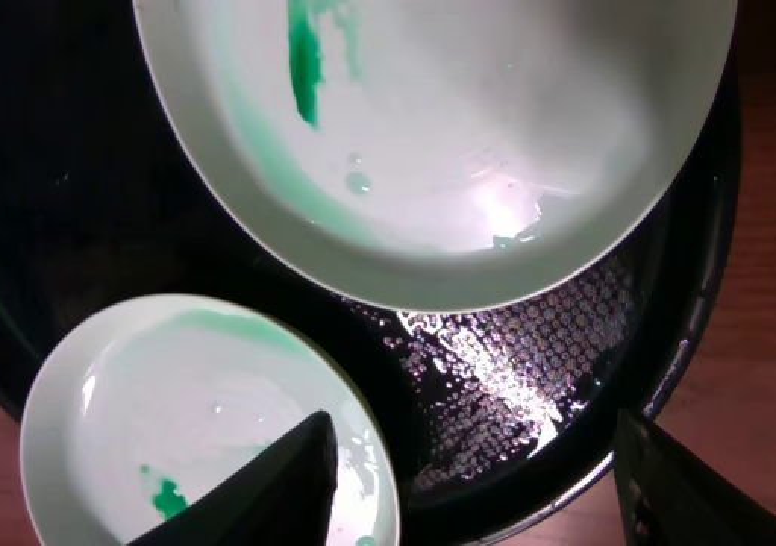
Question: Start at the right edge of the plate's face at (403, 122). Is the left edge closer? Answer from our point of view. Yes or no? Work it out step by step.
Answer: Normal (right, down, forward): x=-0.33, y=0.32, z=-0.89
Result: No

